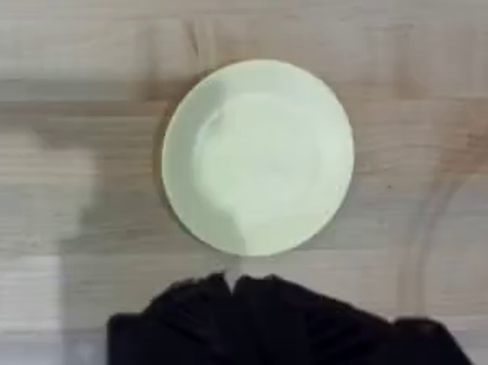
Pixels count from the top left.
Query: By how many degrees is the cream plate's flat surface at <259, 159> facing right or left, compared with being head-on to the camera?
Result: Right by 17°
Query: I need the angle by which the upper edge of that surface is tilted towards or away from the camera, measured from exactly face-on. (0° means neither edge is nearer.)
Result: Towards by 3°
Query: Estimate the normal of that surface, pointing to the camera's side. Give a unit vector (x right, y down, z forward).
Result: (0.27, 0.09, -0.96)
